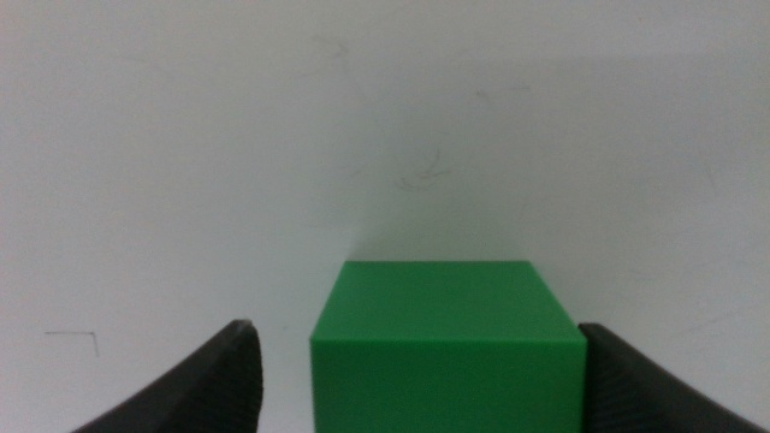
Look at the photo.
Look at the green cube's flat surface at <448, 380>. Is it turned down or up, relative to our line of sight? Down
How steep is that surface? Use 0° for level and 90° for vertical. 2 degrees
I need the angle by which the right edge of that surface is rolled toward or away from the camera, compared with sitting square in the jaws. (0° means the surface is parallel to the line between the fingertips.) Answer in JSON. {"direction": "none", "degrees": 0}
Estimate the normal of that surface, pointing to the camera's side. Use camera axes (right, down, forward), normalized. x=0.00, y=0.19, z=-0.98
